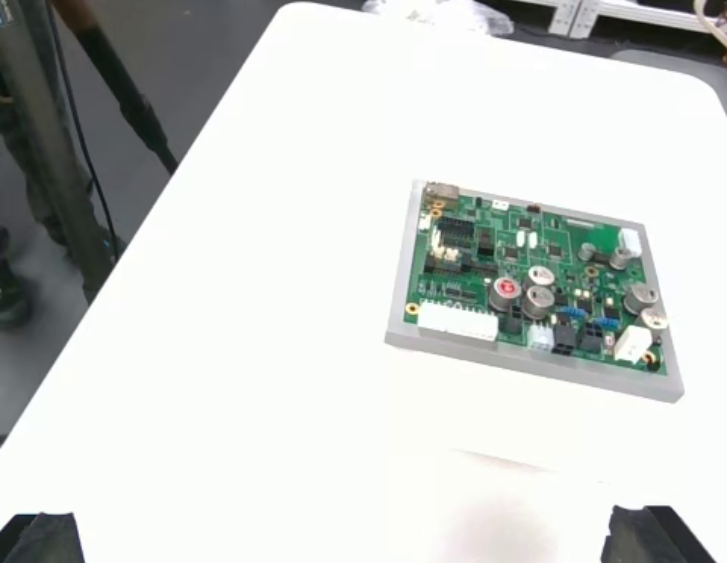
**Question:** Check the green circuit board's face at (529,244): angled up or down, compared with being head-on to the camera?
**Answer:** up

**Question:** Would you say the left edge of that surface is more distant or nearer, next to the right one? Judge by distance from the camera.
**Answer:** nearer

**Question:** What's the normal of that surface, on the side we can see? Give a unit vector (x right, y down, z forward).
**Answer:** x=0.11, y=-0.65, z=-0.75

